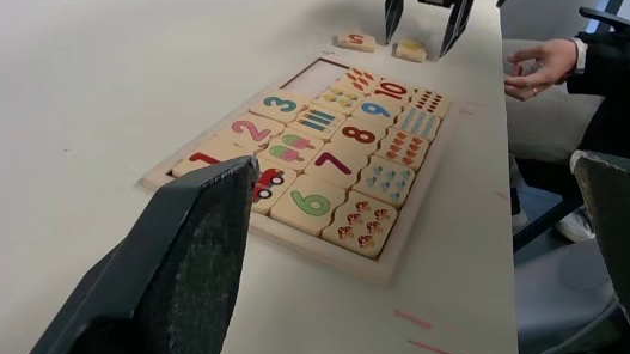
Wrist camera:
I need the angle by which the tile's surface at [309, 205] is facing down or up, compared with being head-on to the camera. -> 47° up.
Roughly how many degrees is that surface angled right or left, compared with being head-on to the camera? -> 11° right.
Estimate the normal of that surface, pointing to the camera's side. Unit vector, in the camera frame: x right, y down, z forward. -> [0.14, -0.76, -0.63]
